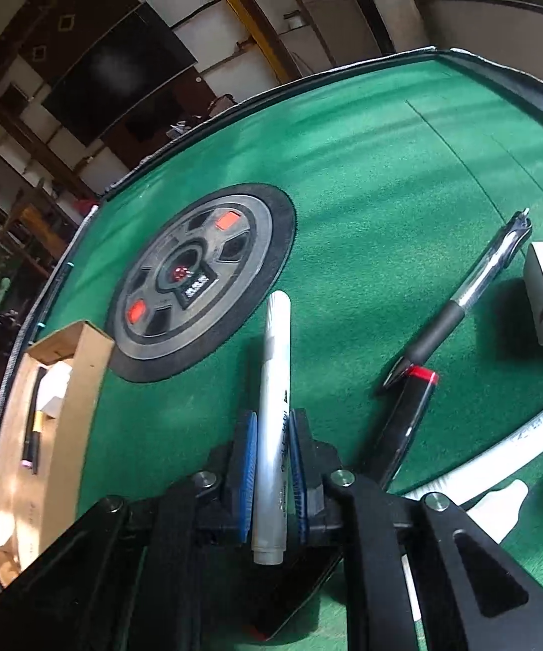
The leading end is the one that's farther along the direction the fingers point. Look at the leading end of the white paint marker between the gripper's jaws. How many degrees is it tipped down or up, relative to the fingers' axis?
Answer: up by 36 deg
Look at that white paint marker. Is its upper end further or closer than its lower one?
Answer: further
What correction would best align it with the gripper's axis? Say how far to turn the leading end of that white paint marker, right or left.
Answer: turn it left by 3 deg
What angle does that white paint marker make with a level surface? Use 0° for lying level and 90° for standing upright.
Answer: 8 deg
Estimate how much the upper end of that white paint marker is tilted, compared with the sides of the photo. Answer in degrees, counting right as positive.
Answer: 3
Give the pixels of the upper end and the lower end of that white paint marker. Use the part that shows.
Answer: column 280, row 291 and column 266, row 564
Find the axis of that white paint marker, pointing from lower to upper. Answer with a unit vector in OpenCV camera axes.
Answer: [0.05, -0.75, 0.66]
